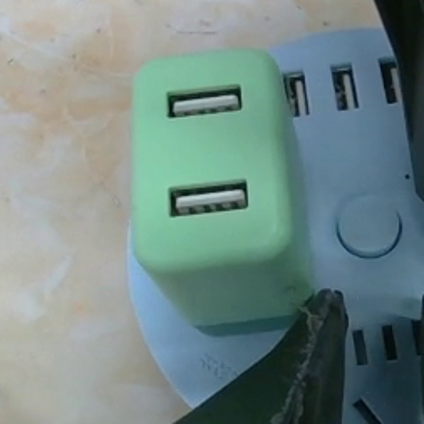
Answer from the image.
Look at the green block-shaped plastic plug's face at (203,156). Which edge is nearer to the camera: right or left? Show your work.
Normal (right, down, forward): (-0.19, -0.37, -0.91)
Result: the right edge
